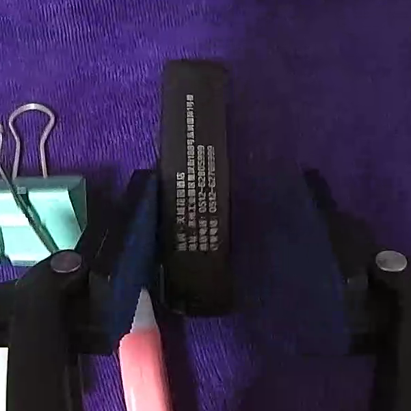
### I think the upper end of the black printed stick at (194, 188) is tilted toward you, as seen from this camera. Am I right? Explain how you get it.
Ends: upper (197, 59); lower (193, 316)
Axis, lower to upper (right, down, forward): [0.01, -0.99, 0.12]
Result: no

